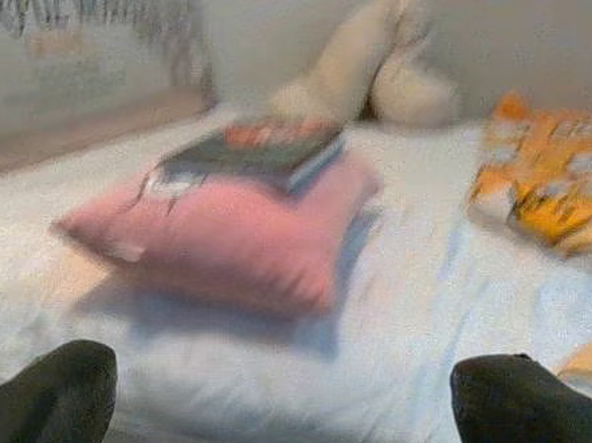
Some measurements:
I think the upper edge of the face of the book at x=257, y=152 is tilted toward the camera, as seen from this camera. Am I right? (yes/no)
No
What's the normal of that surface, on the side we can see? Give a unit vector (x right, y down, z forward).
(0.02, -0.91, -0.41)
